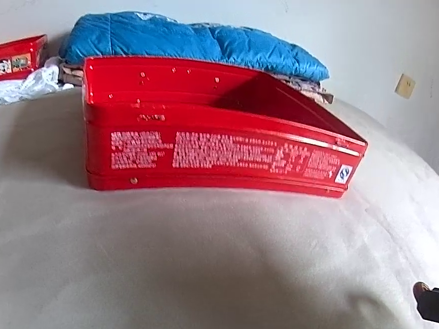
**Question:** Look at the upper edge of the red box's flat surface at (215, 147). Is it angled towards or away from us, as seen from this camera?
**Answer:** towards

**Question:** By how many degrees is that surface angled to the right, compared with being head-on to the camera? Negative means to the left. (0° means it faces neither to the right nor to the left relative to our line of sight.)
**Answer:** 21

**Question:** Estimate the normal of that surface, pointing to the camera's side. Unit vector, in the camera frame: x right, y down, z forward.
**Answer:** x=0.33, y=0.48, z=-0.81

